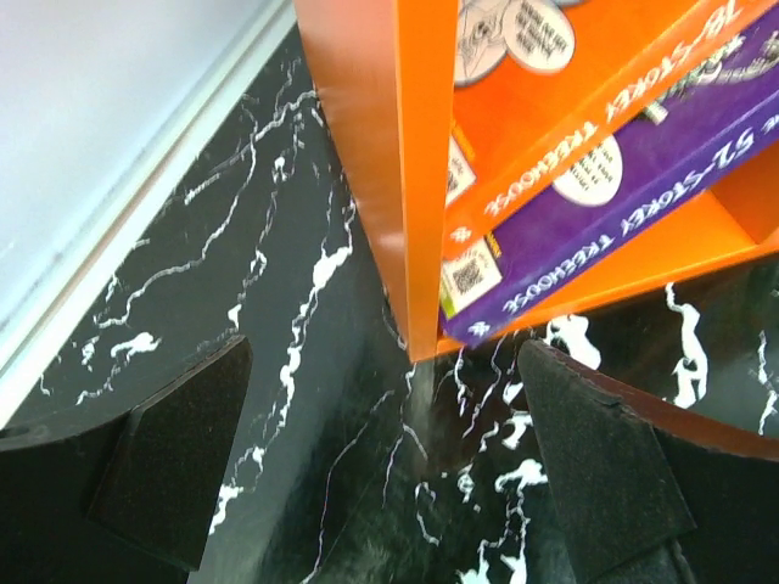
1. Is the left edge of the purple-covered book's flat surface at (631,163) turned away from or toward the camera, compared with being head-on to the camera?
Away
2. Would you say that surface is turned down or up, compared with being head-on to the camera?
Up
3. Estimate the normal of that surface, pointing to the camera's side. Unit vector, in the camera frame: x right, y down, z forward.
x=-0.66, y=-0.20, z=-0.72
